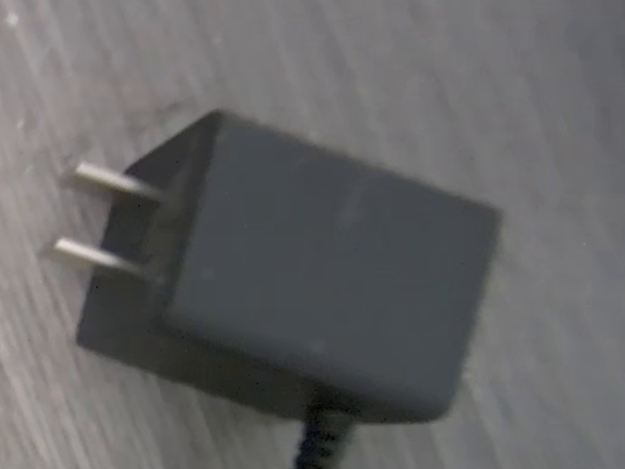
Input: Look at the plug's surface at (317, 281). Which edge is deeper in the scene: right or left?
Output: The right edge
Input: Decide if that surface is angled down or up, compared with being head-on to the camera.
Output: Up
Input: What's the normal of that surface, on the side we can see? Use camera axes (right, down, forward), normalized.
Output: (0.69, -0.24, -0.68)
